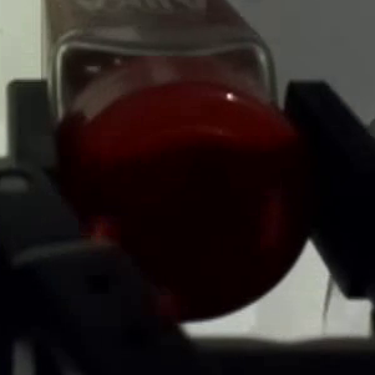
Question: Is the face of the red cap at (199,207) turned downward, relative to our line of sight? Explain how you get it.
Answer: Normal (right, down, forward): (0.14, 0.42, -0.90)
Result: Yes

